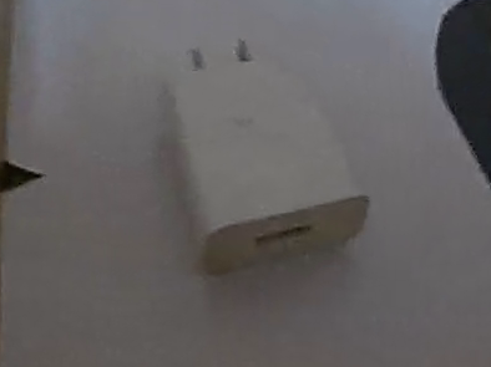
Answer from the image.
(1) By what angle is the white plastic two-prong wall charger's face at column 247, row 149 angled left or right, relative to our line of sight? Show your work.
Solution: Normal (right, down, forward): (0.03, -0.57, -0.82)
Result: 2 degrees right
